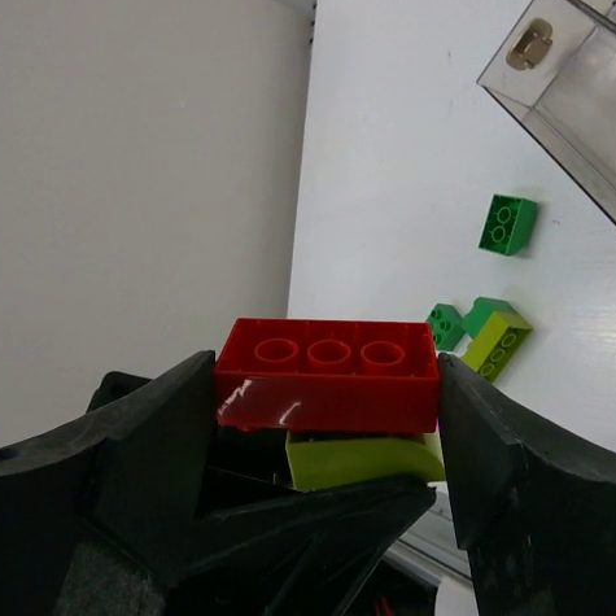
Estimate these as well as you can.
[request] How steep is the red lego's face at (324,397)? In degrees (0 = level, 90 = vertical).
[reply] 58°.
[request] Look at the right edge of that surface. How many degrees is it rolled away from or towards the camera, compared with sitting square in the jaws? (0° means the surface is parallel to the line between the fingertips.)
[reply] Towards by 4°.
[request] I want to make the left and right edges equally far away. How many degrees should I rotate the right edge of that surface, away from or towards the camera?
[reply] Turn it away from the camera by 7°.
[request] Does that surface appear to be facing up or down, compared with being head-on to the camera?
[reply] Down.
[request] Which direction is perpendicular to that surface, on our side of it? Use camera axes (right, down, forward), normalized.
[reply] x=-0.14, y=0.43, z=-0.89
